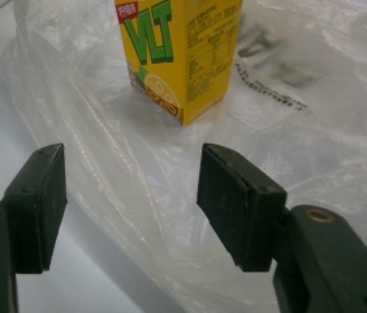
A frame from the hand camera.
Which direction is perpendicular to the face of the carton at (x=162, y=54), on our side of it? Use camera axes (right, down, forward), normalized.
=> [-0.73, 0.56, -0.39]
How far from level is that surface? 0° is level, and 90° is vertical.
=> 88°
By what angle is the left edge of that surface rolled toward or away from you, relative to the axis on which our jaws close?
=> 53° away
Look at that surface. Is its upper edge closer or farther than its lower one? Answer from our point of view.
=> closer
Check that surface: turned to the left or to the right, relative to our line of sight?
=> left
